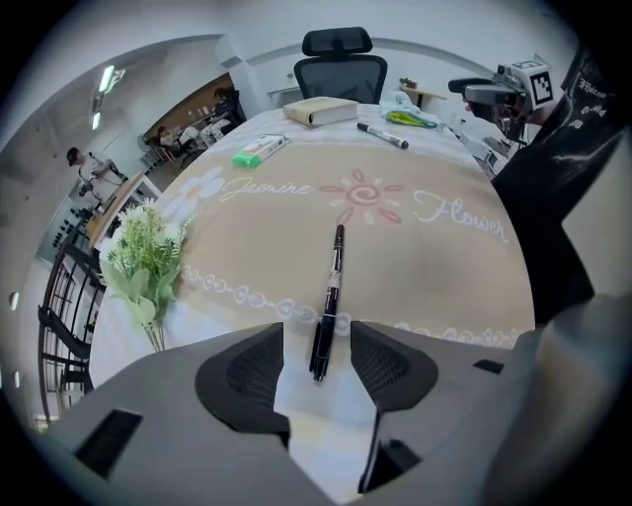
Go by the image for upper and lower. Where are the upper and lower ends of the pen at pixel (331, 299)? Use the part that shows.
(342, 224) and (315, 380)
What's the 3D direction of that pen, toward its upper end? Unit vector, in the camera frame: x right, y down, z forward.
(0.20, -0.88, 0.44)
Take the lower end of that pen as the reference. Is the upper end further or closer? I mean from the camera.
further
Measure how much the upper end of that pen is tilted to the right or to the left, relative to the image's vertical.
10° right
